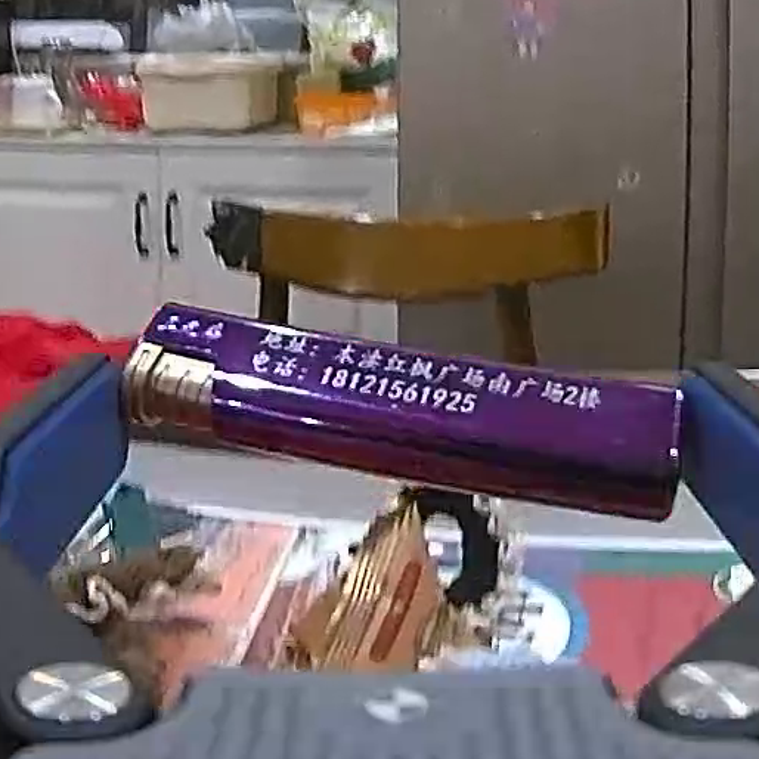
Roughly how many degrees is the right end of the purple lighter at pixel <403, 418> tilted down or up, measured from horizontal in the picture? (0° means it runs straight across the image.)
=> down by 13°
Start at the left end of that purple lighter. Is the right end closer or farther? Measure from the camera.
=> closer
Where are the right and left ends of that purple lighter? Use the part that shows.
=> <679, 473> and <129, 349>
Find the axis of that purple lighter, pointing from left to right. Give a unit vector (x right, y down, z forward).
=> x=0.95, y=0.22, z=-0.22
